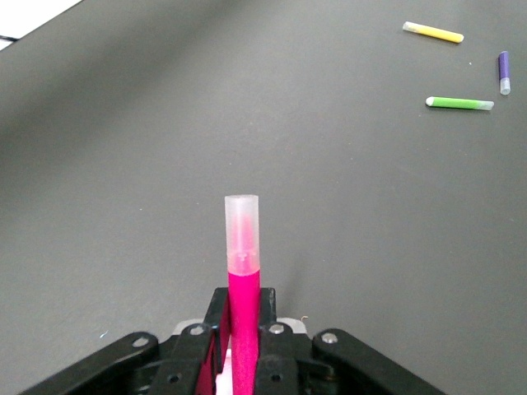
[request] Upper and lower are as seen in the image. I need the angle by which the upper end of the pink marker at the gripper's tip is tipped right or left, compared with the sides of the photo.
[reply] left by 2°
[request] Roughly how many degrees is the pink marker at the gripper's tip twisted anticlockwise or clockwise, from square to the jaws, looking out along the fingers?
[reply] anticlockwise by 1°
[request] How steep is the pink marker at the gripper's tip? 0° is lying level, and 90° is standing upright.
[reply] 21°
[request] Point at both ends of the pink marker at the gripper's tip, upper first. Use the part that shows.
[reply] [241, 195] and [246, 394]
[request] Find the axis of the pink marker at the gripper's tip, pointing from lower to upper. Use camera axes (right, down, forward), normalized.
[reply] (-0.03, -0.99, 0.13)
